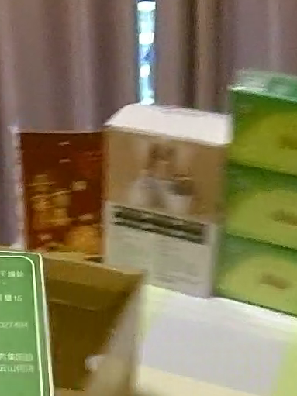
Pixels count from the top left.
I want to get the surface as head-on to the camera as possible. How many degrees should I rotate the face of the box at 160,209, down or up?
turn it up by 21 degrees
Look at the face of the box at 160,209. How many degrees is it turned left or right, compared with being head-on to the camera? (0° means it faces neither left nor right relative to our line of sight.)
left by 18 degrees
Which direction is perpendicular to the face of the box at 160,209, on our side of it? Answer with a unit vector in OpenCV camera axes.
(-0.30, 0.33, -0.90)
